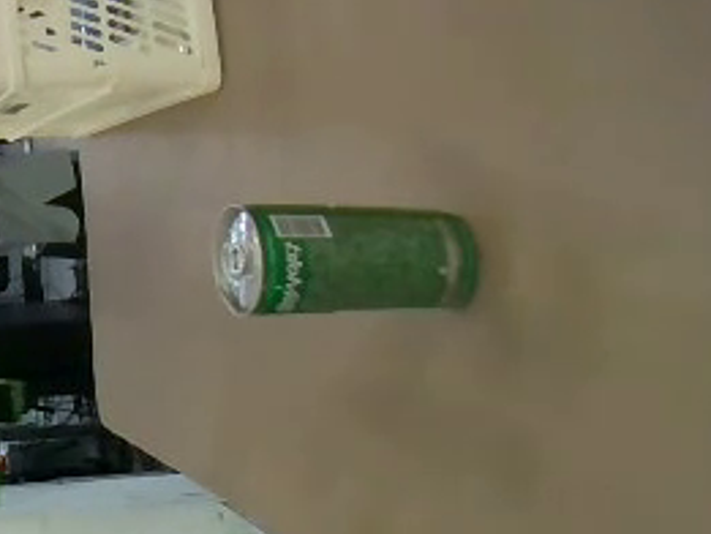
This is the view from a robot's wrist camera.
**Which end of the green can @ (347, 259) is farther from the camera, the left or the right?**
the right end

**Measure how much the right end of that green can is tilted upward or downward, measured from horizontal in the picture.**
downward by 1 degree

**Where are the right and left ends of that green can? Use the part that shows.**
(478, 262) and (215, 259)

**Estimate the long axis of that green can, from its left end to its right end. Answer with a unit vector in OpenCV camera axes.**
x=0.86, y=-0.01, z=0.52

